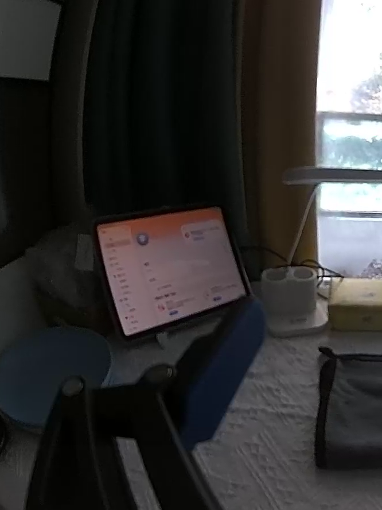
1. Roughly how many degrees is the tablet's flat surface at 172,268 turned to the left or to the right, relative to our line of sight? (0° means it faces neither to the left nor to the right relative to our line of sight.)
19° right
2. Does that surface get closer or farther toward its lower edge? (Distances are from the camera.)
Closer
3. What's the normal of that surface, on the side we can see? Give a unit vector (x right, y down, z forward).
x=0.37, y=-0.19, z=-0.91
